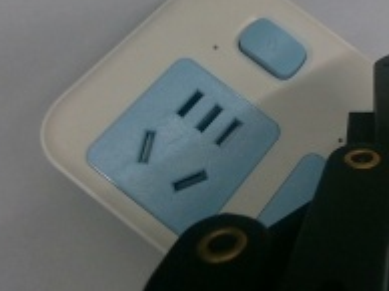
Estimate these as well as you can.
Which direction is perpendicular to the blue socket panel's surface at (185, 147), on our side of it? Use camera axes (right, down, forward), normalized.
(-0.16, -0.19, -0.97)

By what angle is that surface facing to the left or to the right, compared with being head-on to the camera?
10° left.

